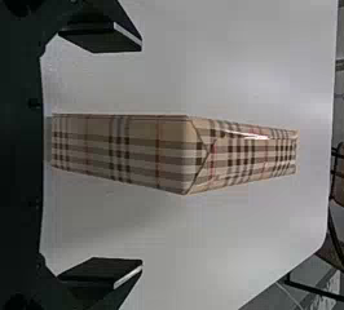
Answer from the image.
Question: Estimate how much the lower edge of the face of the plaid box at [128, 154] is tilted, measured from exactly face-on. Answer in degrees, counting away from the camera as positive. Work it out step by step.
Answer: Normal (right, down, forward): (-0.75, 0.04, -0.66)
Result: 4

